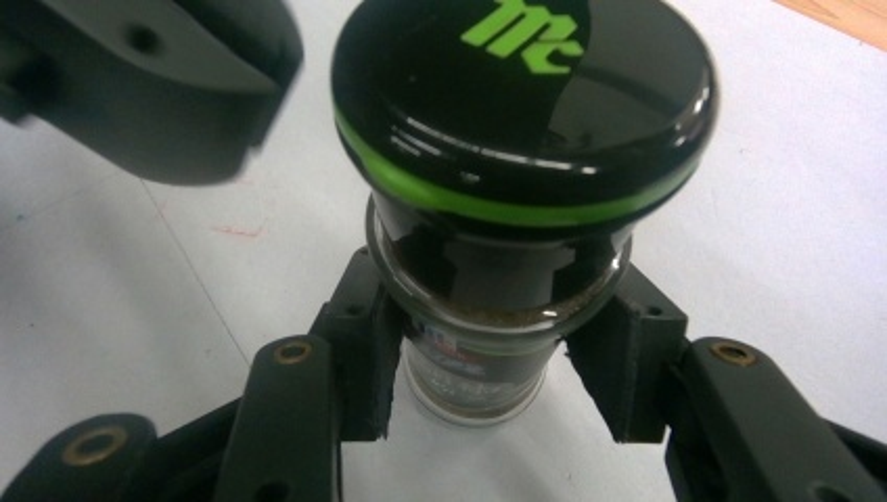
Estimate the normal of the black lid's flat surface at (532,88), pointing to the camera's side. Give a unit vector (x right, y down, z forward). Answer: (-0.01, -0.51, -0.86)
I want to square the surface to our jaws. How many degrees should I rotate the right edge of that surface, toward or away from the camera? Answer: Turn it 1° away from the camera.
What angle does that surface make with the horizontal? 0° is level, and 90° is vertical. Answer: 0°.
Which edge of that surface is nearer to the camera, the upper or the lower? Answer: Lower.
